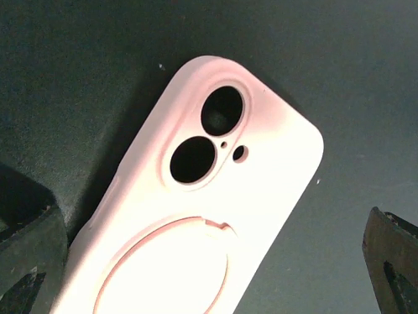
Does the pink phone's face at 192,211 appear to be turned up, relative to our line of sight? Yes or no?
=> No
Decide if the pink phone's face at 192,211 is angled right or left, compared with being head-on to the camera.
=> Right
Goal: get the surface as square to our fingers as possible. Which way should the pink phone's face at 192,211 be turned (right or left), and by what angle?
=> Turn it 33° left
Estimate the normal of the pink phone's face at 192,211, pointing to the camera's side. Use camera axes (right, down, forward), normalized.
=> x=0.52, y=0.37, z=-0.77
